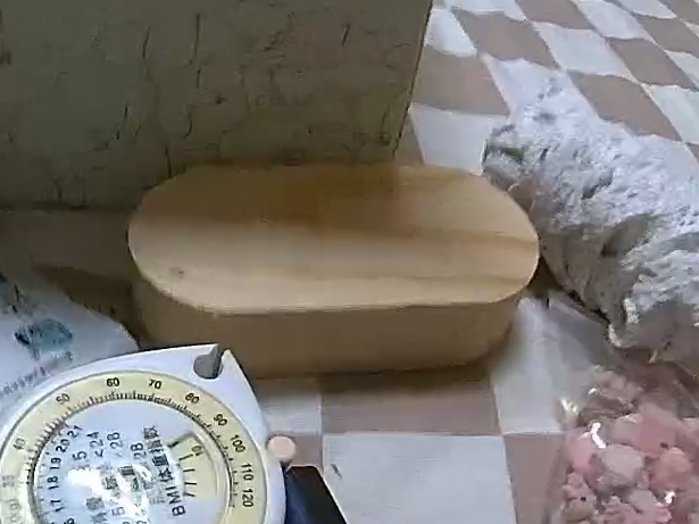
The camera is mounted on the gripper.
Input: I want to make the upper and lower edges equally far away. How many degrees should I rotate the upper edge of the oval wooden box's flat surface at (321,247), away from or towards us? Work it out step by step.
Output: Normal (right, down, forward): x=0.17, y=-0.66, z=-0.73
Result: turn it 43 degrees towards us
